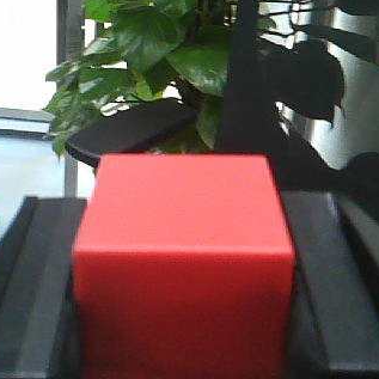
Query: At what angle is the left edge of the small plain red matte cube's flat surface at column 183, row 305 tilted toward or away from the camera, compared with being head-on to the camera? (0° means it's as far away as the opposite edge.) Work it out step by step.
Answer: Normal (right, down, forward): [0.02, 0.53, -0.85]
Result: 1° toward
